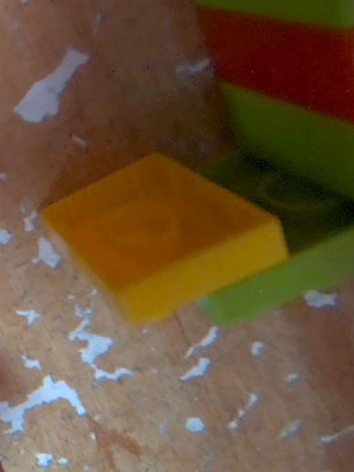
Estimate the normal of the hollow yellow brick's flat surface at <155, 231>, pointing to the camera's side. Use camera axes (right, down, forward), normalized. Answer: x=-0.14, y=-0.70, z=-0.70
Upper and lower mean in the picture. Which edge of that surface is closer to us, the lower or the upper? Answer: lower
